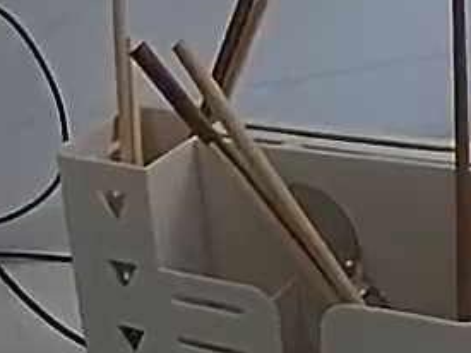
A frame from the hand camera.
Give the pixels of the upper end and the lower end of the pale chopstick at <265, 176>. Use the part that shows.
<175, 44> and <356, 306>
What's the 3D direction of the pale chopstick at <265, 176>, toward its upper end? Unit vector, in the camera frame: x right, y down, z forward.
[-0.56, -0.81, -0.20]
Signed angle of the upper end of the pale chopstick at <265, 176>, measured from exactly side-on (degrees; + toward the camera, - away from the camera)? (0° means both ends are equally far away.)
13
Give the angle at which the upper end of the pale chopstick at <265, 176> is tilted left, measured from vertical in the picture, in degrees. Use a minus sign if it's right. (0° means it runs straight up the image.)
35
